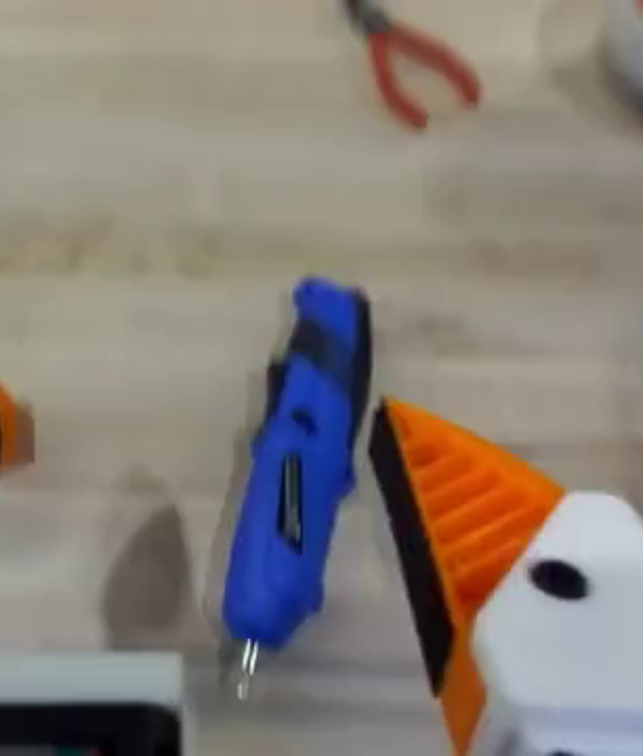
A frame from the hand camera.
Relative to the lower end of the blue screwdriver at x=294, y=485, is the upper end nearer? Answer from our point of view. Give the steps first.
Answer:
Ends: upper x=346, y=285; lower x=240, y=697
Axis, lower to upper (right, down, forward): (0.22, -0.89, 0.40)
Result: No.
